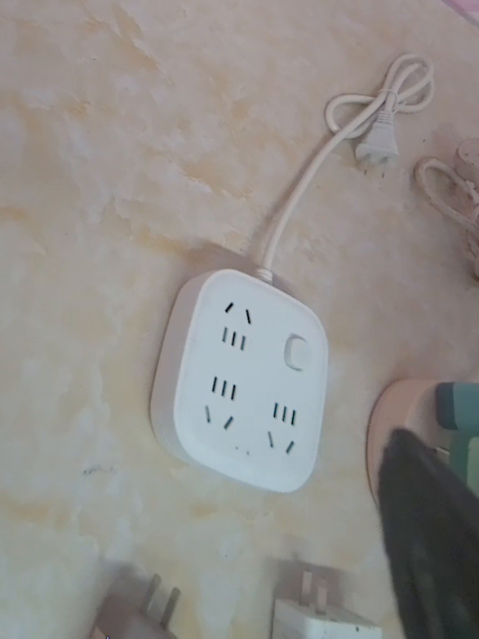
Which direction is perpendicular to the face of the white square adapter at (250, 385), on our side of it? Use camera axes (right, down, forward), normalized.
(0.58, -0.08, -0.81)
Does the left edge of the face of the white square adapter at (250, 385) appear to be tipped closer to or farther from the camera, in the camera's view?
Closer
